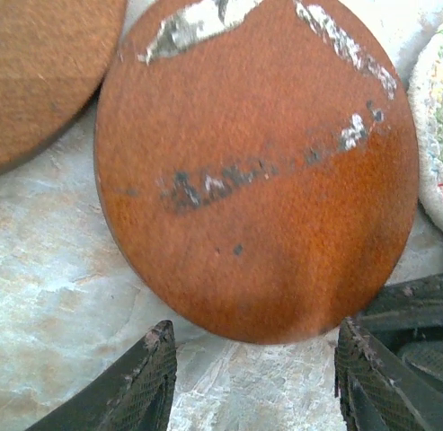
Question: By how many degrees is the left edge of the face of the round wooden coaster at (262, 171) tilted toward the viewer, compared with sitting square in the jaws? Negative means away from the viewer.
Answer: 27

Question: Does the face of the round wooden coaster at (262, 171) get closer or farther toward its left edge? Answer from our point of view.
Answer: closer

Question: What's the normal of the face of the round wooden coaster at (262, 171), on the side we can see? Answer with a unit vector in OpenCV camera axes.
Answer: (0.36, -0.01, -0.93)

